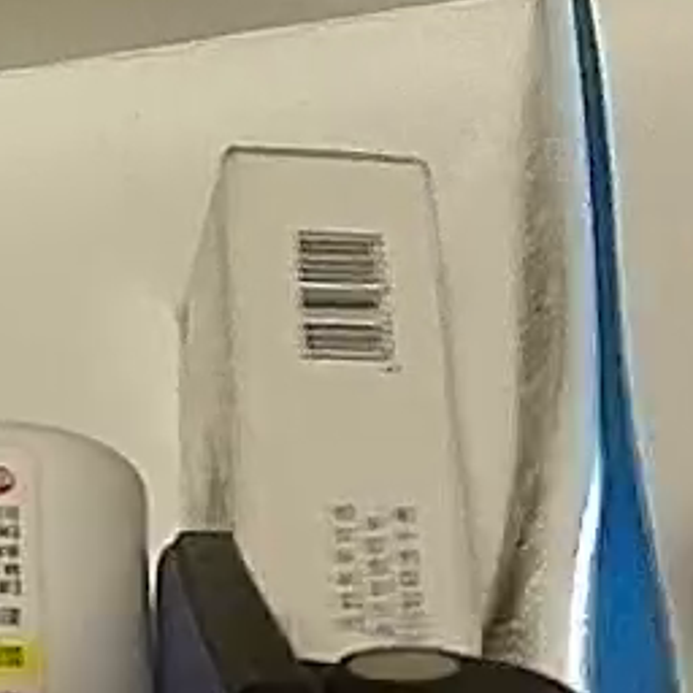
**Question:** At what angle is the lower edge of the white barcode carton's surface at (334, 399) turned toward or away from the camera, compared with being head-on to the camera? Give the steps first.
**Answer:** Normal (right, down, forward): (0.20, -0.47, -0.86)
Result: 27 degrees toward

